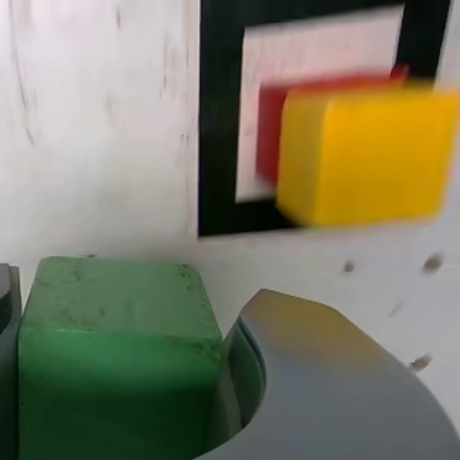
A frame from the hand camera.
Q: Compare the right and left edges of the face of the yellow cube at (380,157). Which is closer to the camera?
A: The left edge.
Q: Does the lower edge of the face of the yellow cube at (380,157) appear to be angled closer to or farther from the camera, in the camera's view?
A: Farther from the camera.
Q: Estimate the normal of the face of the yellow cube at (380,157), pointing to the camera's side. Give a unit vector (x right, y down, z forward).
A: [0.26, 0.28, -0.93]
